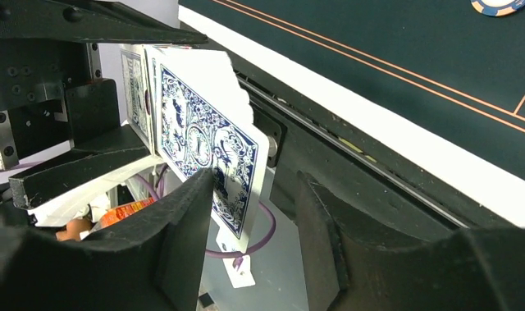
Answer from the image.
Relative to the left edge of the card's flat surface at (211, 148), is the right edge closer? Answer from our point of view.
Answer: yep
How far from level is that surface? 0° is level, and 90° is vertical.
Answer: 5 degrees
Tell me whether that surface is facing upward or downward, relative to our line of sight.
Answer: down
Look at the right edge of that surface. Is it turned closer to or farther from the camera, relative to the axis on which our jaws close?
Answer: closer
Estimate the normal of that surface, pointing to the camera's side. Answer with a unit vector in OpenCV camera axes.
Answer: [-0.77, 0.29, -0.57]
